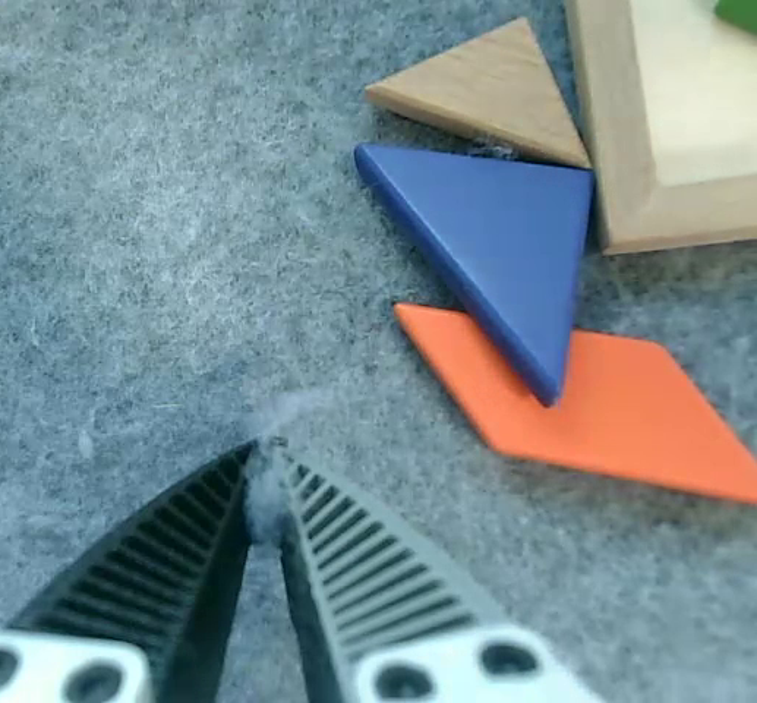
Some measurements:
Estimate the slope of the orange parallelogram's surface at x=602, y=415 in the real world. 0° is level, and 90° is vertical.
2°.
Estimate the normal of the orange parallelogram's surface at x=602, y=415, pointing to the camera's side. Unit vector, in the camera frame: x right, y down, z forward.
(-0.09, -0.16, -0.98)
